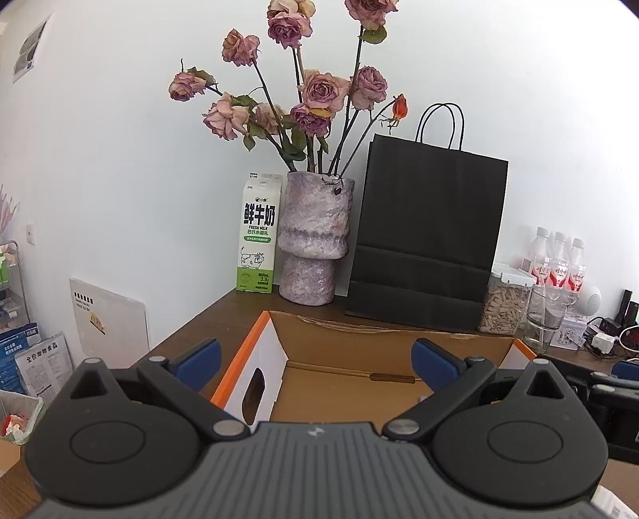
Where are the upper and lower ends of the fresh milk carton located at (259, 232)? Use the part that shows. (265, 173) and (254, 291)
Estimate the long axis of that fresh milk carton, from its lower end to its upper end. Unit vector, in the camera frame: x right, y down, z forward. x=0.13, y=-0.97, z=-0.20
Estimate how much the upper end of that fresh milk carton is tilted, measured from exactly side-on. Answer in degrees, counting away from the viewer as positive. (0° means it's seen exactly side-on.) -8
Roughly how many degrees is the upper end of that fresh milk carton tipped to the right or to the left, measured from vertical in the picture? 6° right
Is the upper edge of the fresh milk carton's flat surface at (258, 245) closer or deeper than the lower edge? closer
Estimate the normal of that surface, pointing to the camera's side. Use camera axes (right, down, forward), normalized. x=0.07, y=0.22, z=-0.97
